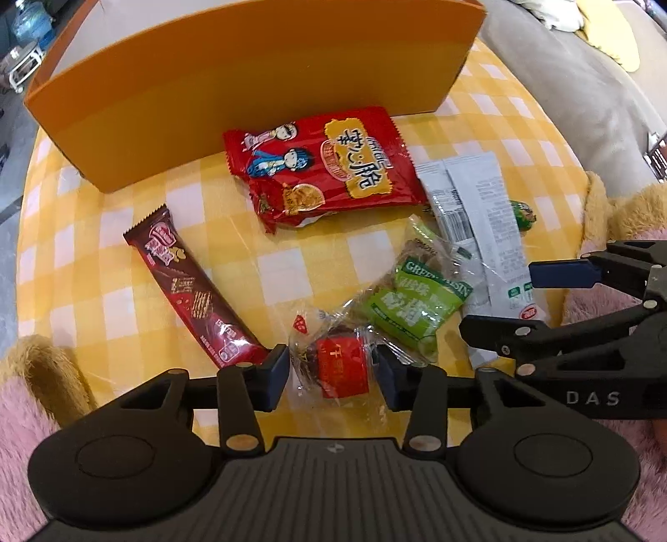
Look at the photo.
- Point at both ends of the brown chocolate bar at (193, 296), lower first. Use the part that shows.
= (249, 372) and (145, 217)
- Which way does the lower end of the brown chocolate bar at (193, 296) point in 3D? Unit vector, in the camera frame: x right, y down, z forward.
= (0.65, 0.73, -0.18)
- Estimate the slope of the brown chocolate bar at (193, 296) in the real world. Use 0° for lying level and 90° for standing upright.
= 1 degree
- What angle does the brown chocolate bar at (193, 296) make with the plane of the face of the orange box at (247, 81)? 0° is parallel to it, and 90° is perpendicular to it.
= 68 degrees
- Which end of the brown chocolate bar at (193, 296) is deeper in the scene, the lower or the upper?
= upper
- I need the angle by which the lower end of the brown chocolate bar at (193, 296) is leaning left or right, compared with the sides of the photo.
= right by 34 degrees
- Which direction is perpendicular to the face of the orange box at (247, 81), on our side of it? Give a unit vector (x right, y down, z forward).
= (0.33, 0.91, -0.25)
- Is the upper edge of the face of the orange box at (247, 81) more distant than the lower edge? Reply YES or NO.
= NO
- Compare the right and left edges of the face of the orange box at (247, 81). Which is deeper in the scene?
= right
